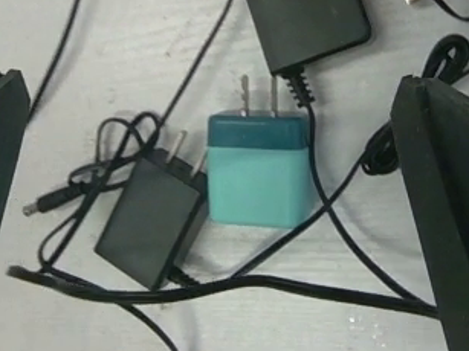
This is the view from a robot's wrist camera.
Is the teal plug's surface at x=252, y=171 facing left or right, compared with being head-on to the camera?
Left.

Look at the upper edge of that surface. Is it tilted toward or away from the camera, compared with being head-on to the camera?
Toward.

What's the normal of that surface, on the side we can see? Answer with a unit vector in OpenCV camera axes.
x=-0.27, y=0.17, z=-0.95

